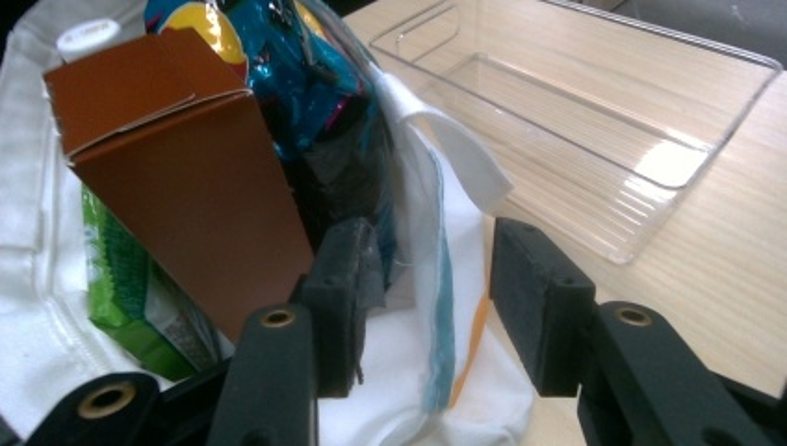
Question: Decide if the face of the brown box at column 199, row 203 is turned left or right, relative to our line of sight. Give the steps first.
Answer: Normal (right, down, forward): (0.58, 0.58, -0.57)
Result: right

